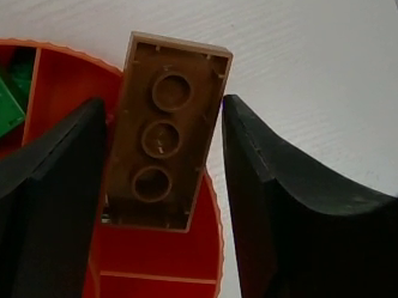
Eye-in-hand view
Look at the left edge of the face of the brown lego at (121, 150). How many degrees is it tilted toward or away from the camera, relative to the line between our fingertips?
Toward by 8°
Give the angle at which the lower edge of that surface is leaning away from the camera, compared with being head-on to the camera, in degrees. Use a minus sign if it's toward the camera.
24
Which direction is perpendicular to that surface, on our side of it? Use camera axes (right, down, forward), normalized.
(0.17, 0.40, -0.90)
